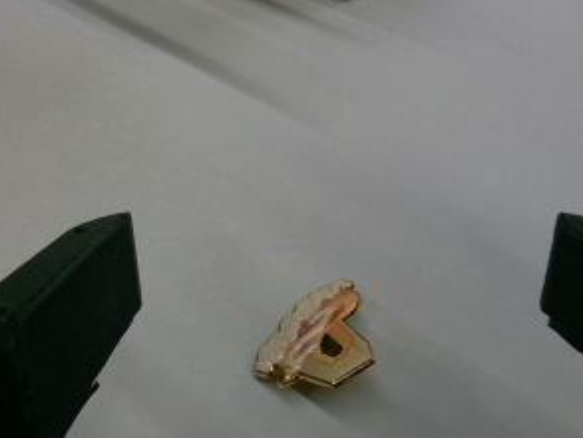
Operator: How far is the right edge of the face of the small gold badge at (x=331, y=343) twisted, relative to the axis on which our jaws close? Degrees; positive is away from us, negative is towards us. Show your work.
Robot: Normal (right, down, forward): (-0.31, -0.74, -0.60)
Line between the fingertips: (1.00, 0.01, -0.01)
Result: -18
